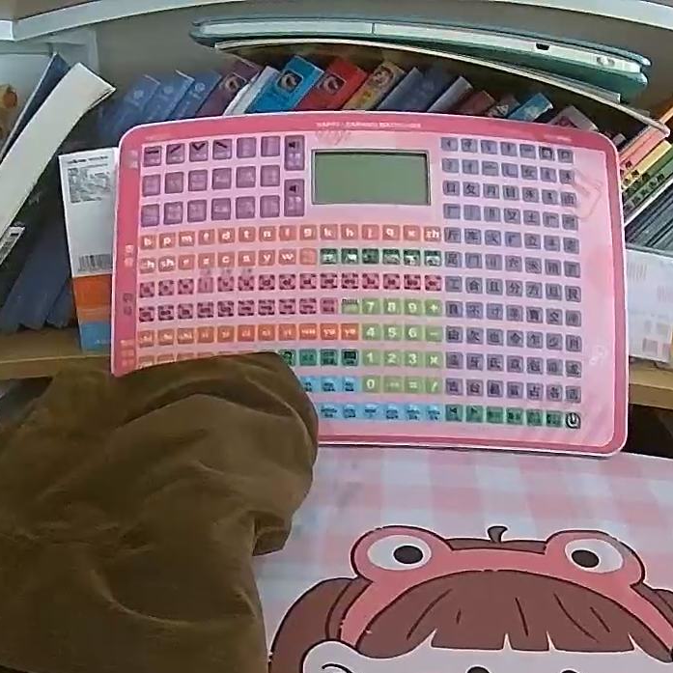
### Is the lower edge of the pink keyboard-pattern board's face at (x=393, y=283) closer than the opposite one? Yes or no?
Yes.

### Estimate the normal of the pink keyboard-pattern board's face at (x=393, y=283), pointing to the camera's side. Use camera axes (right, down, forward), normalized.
(-0.03, -0.15, -0.99)

